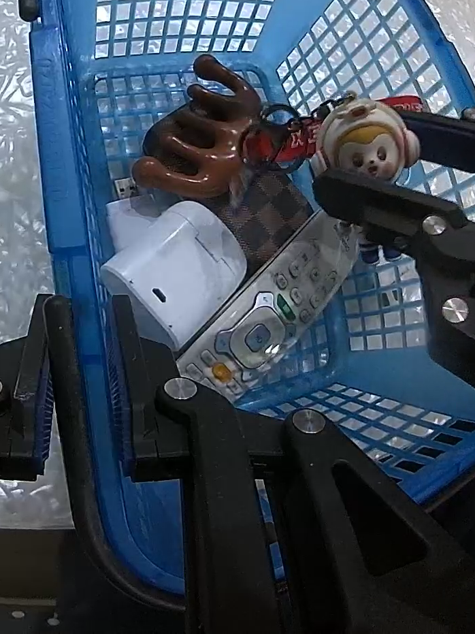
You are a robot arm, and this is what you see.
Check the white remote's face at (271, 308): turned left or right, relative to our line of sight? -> right
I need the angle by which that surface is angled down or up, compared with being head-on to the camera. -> down by 16 degrees
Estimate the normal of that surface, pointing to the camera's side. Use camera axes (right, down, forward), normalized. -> [0.47, 0.26, -0.85]
